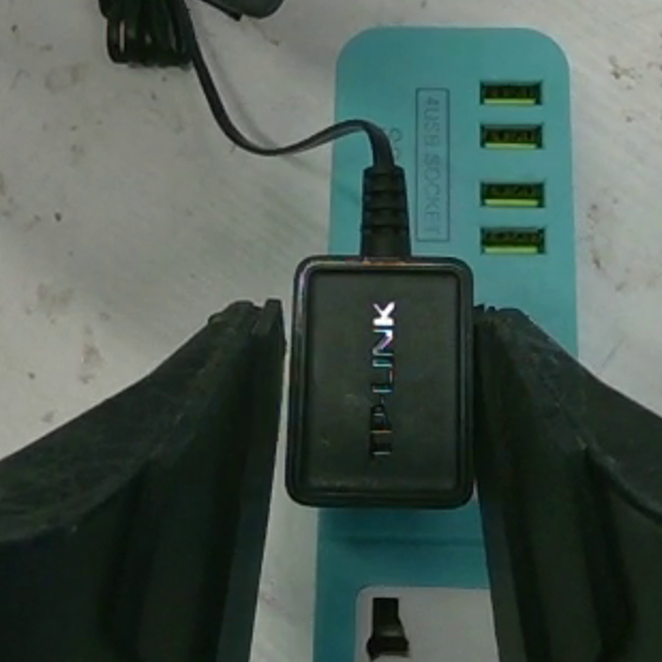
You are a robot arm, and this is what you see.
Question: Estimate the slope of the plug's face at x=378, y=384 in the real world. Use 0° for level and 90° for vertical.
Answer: 1 degree

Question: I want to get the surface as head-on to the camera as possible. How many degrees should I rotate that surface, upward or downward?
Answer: turn it down by 4 degrees

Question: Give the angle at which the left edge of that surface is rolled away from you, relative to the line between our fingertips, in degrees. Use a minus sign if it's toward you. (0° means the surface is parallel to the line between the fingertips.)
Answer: 1

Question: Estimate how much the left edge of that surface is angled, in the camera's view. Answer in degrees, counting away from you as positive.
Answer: 1

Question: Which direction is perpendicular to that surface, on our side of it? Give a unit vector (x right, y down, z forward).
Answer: [-0.07, -0.13, -0.99]

